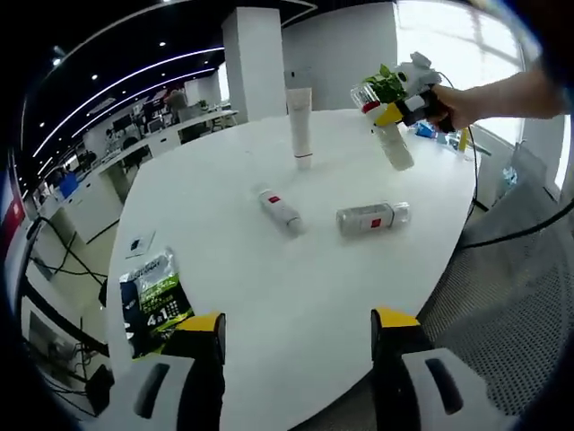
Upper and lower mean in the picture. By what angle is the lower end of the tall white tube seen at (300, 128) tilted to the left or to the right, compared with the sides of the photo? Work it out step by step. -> Ends: lower (303, 169); upper (297, 89)
Result: To the right by 5 deg
